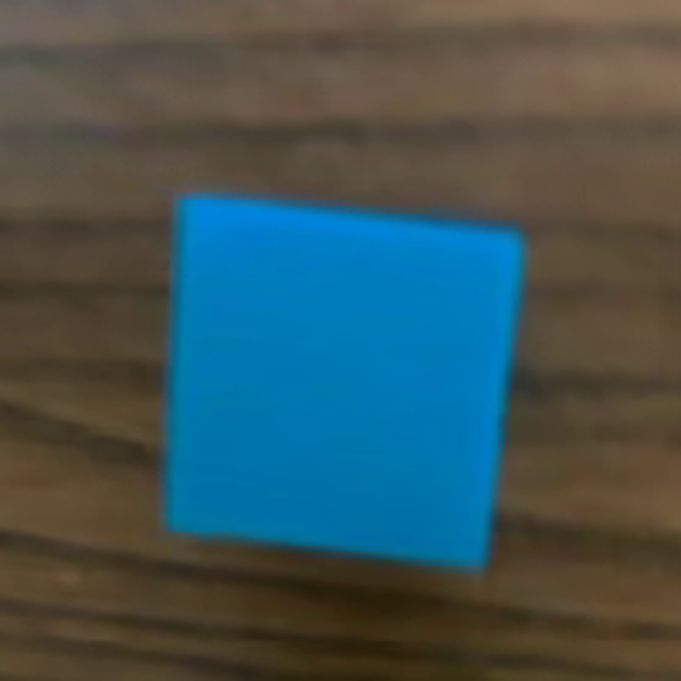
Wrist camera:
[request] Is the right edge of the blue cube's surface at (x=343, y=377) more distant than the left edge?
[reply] No
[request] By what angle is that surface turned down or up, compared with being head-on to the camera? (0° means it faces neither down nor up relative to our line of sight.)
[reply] Up by 2 deg
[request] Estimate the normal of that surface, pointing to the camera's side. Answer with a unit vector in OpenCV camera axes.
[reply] x=-0.16, y=-0.06, z=-0.99
